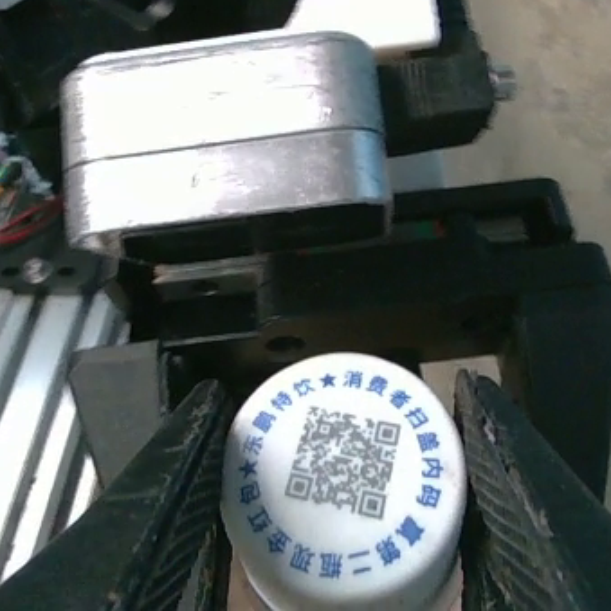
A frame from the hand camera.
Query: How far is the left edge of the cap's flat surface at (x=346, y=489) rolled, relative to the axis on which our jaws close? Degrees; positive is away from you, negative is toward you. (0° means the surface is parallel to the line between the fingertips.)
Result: 3
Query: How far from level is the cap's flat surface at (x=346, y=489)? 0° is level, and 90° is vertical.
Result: 12°
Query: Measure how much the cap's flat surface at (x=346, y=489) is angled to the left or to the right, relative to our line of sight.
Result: 4° to the left
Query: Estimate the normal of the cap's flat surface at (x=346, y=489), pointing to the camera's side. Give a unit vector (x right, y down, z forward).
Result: (-0.12, -0.33, -0.94)
